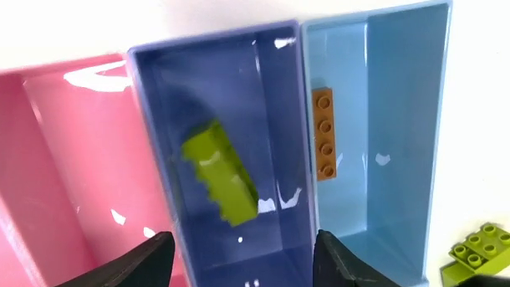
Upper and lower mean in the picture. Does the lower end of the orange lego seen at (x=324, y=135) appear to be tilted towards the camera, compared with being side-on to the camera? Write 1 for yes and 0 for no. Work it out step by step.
Ends: lower (x=326, y=180); upper (x=322, y=88)
Axis, upper to lower (right, down, forward): x=0.12, y=0.97, z=0.22
Result: 0
